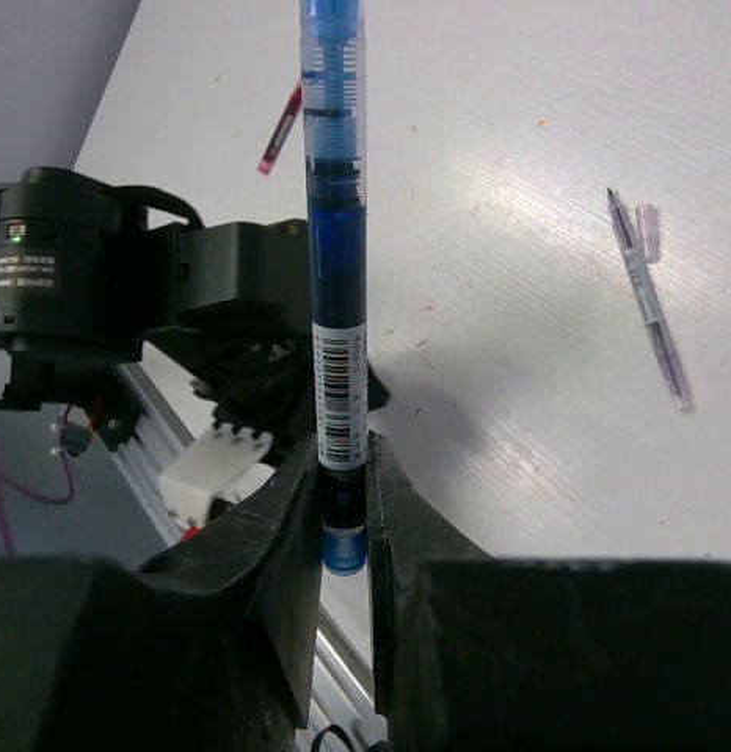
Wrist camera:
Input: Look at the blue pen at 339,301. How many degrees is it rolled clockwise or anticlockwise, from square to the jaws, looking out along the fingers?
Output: 0 degrees
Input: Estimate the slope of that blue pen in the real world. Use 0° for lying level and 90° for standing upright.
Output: 27 degrees
